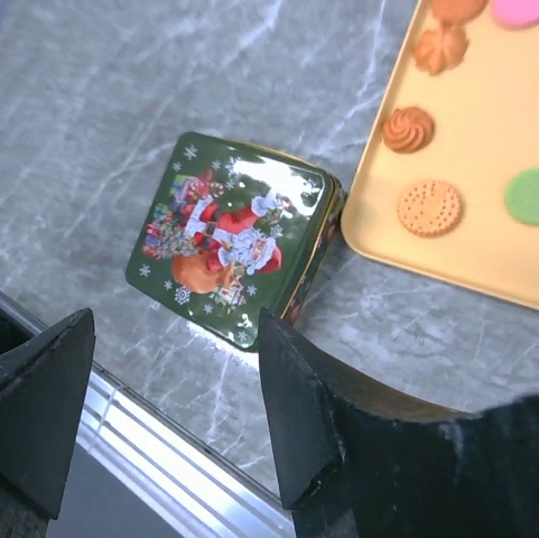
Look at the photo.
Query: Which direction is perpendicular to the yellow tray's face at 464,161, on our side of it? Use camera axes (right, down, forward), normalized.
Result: [-0.32, -0.09, -0.94]
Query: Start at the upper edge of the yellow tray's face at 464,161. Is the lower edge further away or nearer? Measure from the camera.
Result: nearer
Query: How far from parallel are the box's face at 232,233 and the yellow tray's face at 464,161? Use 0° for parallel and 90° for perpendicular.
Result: 3°
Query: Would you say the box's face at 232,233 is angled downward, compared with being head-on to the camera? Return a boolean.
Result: false
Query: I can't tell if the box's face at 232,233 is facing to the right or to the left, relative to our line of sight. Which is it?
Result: left
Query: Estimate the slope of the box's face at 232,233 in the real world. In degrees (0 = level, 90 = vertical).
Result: 3°
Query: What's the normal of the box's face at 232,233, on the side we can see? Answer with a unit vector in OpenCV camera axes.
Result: [-0.37, -0.11, -0.92]
